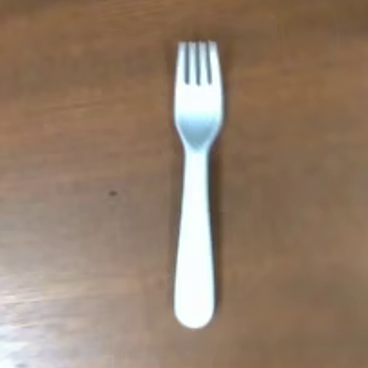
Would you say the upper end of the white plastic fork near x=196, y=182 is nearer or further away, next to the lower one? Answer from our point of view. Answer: Nearer.
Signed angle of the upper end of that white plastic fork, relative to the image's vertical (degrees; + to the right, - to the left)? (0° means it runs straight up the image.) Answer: 2
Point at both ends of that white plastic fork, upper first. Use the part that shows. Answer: x=200, y=42 and x=192, y=327
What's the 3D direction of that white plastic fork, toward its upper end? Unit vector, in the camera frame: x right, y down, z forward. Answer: x=0.02, y=-0.97, z=-0.25
